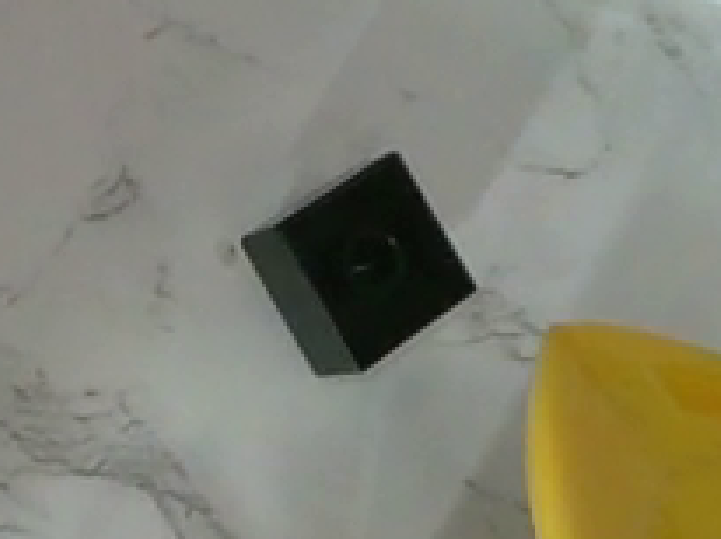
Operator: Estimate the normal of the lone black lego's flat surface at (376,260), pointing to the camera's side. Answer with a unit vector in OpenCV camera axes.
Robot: [0.38, -0.11, -0.92]
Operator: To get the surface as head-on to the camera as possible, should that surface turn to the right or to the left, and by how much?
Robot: turn it 23 degrees to the left
